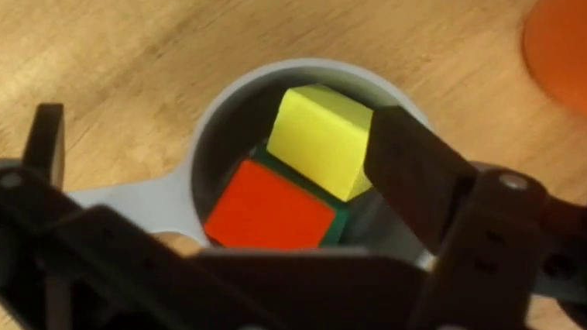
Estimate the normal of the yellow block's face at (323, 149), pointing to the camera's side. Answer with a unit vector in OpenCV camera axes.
[-0.47, 0.49, -0.73]
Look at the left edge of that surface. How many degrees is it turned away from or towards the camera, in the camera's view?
away by 30 deg
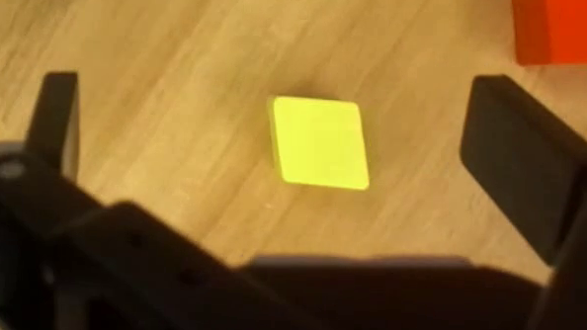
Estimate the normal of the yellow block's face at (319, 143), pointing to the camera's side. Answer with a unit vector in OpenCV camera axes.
[0.10, 0.11, -0.99]
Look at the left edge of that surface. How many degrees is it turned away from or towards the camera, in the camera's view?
towards by 8 deg
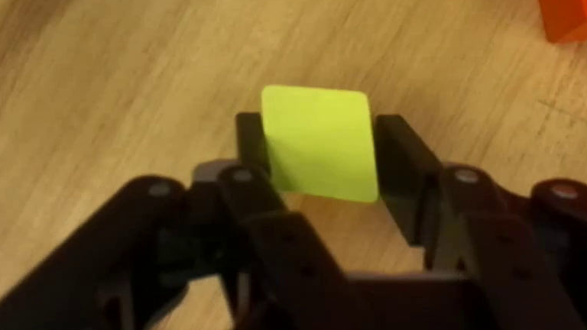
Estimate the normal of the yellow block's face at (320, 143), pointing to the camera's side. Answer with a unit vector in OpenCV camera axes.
[0.09, -0.12, -0.99]
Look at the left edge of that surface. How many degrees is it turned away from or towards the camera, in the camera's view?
towards by 8 deg
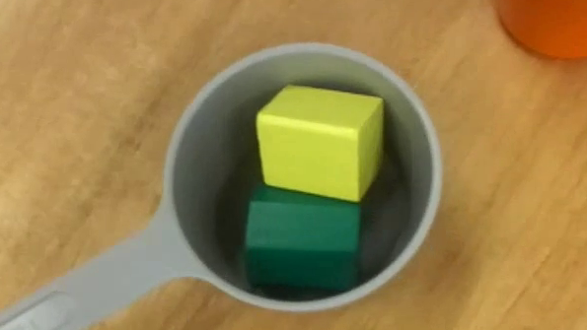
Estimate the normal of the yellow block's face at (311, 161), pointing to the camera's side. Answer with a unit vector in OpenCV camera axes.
[-0.34, 0.60, -0.72]
